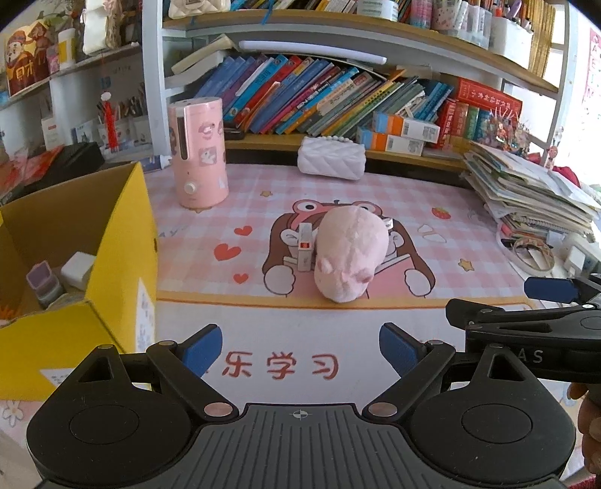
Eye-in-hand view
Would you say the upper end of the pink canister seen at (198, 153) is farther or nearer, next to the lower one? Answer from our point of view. nearer
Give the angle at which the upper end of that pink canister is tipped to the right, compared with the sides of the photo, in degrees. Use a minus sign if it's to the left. -8
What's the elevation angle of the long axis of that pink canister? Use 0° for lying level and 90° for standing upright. 88 deg
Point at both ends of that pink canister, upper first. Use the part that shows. (192, 98) and (206, 207)
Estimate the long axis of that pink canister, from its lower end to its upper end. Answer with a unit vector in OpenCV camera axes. [0.02, -0.80, -0.61]
